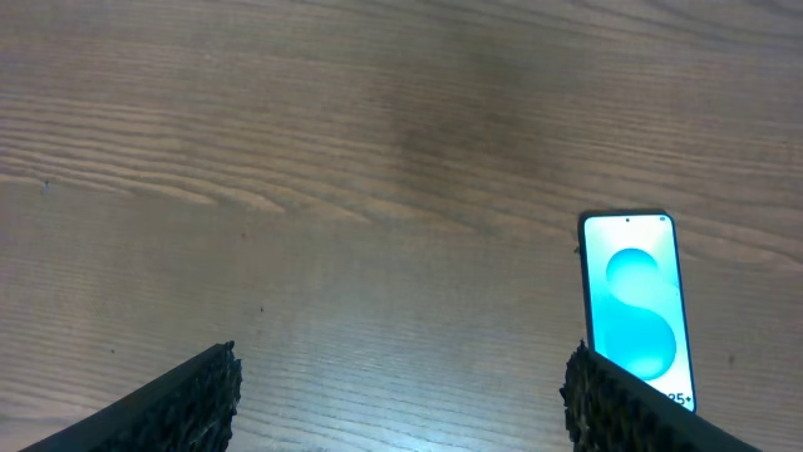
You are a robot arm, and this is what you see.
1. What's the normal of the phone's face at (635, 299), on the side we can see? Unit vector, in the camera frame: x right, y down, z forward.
x=-0.03, y=-0.15, z=-0.99
